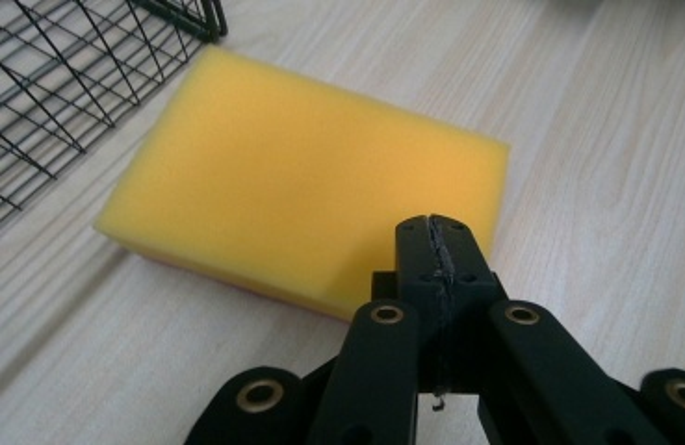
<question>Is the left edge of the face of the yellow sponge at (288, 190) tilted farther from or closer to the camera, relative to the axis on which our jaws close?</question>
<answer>Closer to the camera.</answer>
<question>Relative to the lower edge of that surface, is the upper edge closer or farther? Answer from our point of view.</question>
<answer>Farther.</answer>
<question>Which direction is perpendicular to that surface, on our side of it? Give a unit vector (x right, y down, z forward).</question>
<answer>[0.06, -0.34, -0.94]</answer>
